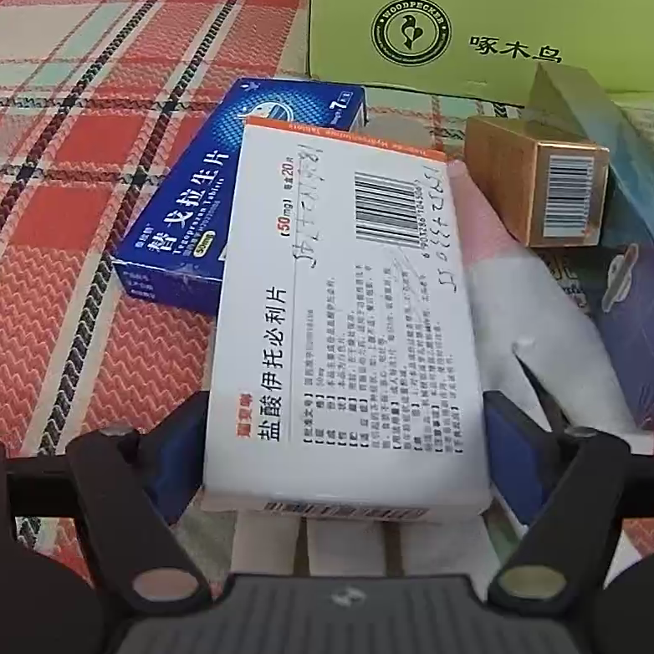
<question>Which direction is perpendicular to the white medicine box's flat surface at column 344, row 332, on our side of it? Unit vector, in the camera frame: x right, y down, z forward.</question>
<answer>[0.23, -0.53, -0.82]</answer>
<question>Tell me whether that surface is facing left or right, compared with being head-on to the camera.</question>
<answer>Right.</answer>
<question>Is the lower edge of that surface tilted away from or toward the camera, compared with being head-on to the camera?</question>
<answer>Toward.</answer>
